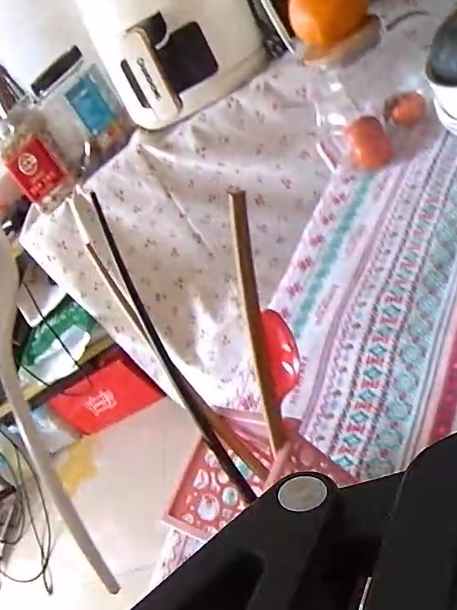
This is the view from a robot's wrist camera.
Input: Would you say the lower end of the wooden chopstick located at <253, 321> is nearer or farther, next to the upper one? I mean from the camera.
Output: farther
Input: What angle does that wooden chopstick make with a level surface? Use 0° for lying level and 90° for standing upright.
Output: 57 degrees
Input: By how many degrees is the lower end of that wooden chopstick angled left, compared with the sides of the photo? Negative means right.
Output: -10
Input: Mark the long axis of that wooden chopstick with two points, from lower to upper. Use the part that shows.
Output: <282, 453> and <236, 188>
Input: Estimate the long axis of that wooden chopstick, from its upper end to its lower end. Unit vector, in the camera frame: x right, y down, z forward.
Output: x=0.14, y=0.90, z=0.41
